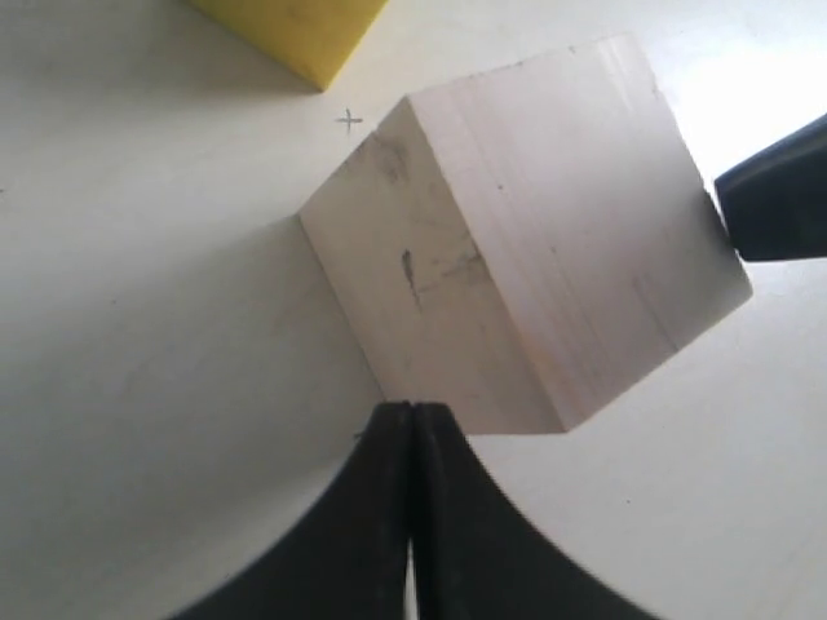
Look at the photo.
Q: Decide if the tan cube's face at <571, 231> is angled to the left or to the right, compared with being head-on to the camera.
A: Right
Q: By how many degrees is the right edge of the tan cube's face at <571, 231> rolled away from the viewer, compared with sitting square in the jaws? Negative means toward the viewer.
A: 25
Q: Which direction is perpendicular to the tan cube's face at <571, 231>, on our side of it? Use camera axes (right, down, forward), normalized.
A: [0.43, -0.20, -0.88]
